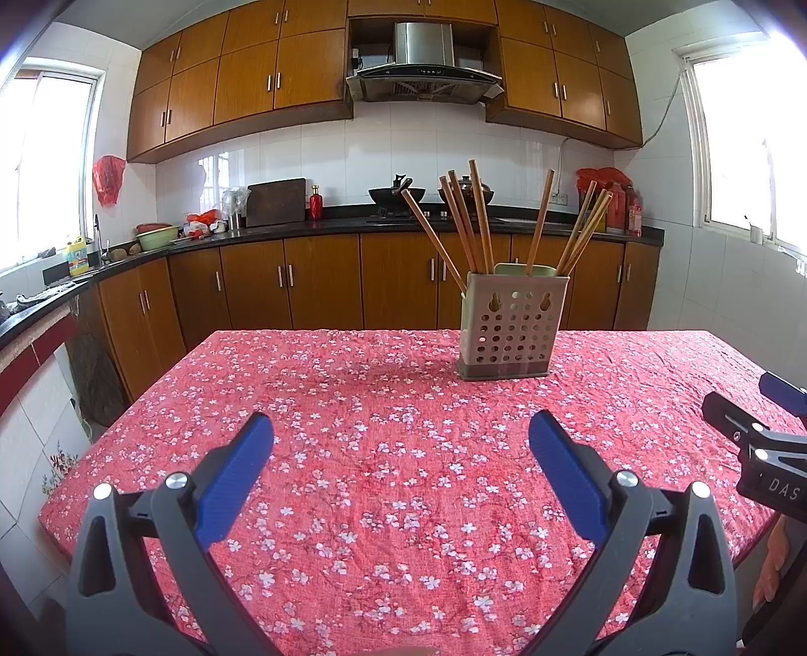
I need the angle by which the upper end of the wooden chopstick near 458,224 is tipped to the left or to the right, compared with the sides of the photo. 18 deg left.
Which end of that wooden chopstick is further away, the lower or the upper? Lower.
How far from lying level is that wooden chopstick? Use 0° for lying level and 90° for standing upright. 61 deg.
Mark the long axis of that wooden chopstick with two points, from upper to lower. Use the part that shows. 442,176 and 474,272
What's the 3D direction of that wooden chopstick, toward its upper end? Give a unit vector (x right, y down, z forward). [-0.37, -0.68, -0.63]
